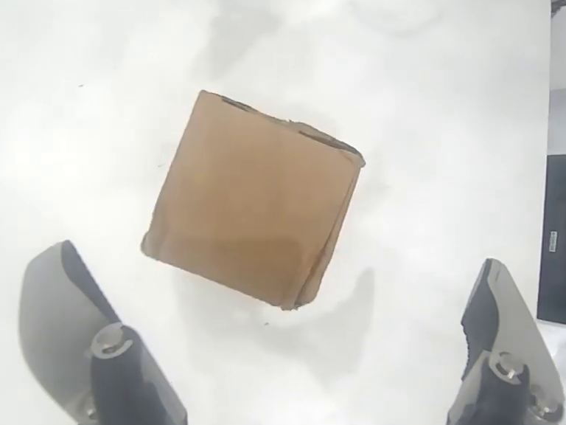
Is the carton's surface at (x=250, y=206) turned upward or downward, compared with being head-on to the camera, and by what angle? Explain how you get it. Normal (right, down, forward): (-0.03, -0.09, -1.00)
Result: 6 degrees upward.
